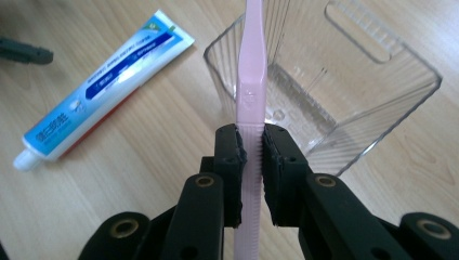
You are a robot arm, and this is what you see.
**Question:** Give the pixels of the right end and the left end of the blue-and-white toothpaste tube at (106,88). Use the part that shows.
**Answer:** (180,22) and (16,167)

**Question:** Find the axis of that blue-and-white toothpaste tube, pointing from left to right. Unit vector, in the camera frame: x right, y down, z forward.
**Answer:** (0.65, -0.72, 0.24)

